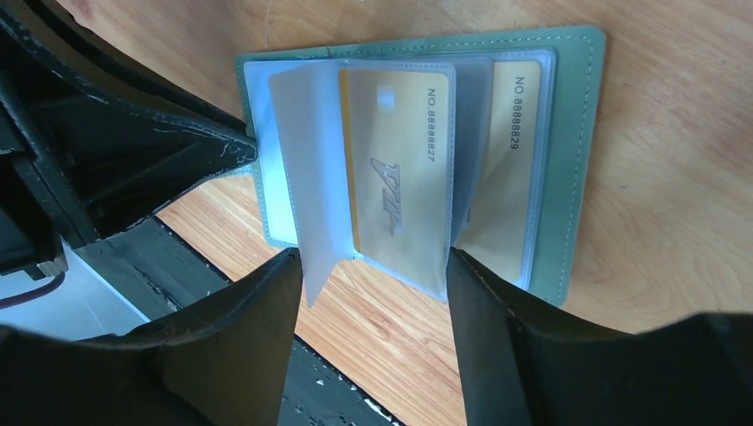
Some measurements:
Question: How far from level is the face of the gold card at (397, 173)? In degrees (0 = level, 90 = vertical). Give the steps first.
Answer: Normal (right, down, forward): (-0.67, 0.37, -0.64)
Up: (-0.43, 0.41, -0.81)
Result: 17 degrees.

